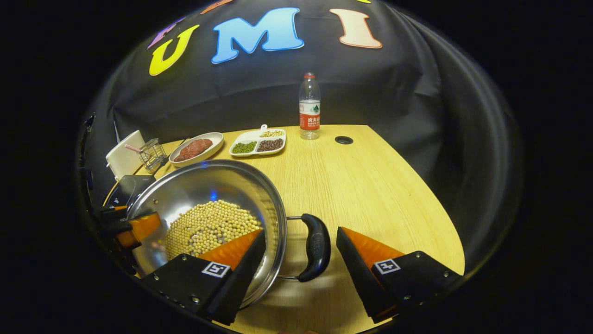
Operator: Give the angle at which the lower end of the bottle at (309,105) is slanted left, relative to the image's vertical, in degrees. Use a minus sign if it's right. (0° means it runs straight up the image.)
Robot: 0
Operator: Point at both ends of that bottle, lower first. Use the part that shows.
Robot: (308,139) and (309,72)
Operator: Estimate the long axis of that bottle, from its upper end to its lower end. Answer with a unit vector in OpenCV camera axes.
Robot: [0.01, 0.88, 0.47]
